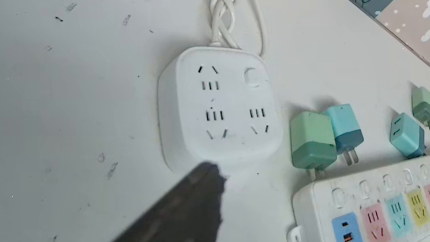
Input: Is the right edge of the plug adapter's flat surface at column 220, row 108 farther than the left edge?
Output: yes
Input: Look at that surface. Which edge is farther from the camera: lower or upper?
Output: upper
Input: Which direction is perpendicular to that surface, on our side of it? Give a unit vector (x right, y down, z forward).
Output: [0.52, -0.39, -0.76]
